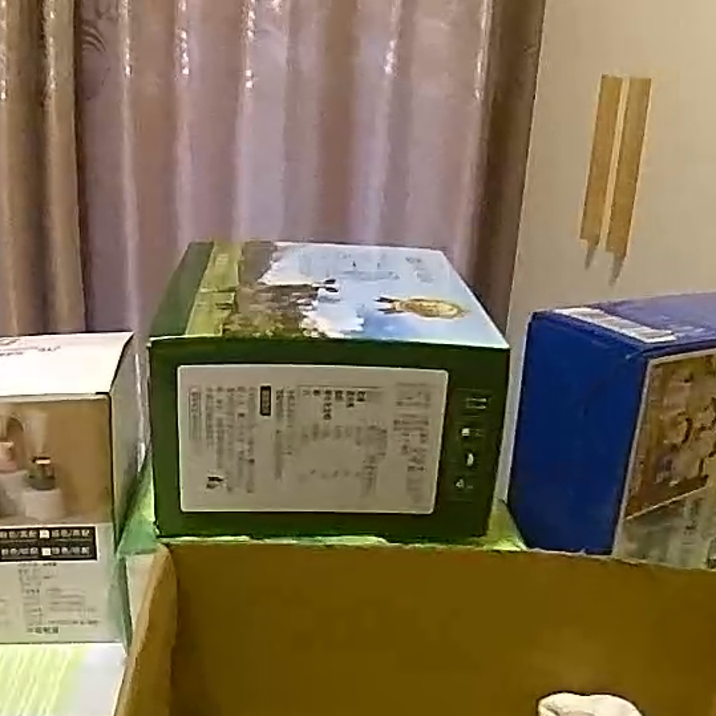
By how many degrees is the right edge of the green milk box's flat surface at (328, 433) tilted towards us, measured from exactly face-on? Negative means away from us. -3
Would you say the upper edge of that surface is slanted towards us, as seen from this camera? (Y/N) Y
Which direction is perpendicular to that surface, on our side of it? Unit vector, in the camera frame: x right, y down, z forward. [0.07, 0.29, -0.96]
